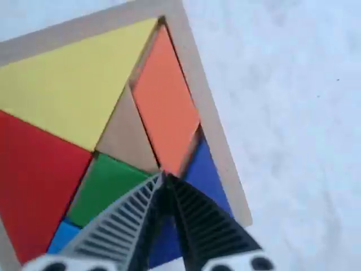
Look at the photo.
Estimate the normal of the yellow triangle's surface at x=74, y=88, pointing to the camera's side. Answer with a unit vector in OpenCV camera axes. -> x=0.07, y=0.03, z=-1.00
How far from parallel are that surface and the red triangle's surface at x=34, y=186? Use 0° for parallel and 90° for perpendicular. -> 3 deg
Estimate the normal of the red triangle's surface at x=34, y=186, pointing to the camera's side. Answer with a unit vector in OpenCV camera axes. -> x=0.09, y=0.08, z=-0.99
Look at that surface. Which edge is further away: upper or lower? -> Lower
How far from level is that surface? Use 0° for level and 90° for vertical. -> 1 deg
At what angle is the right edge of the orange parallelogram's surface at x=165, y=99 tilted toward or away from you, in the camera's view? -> 2 deg away
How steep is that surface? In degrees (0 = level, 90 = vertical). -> 1 deg
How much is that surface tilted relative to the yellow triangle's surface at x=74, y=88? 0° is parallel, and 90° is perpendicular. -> 3 deg
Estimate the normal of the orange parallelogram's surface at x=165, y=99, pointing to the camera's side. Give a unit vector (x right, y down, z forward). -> x=0.10, y=0.06, z=-0.99
